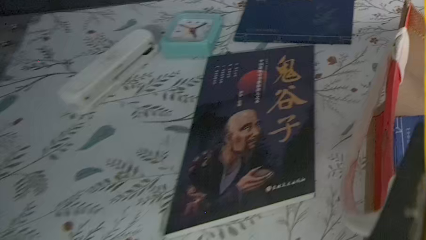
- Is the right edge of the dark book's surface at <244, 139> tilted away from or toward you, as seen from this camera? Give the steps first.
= Normal (right, down, forward): (-0.19, -0.48, -0.86)
Result: toward me
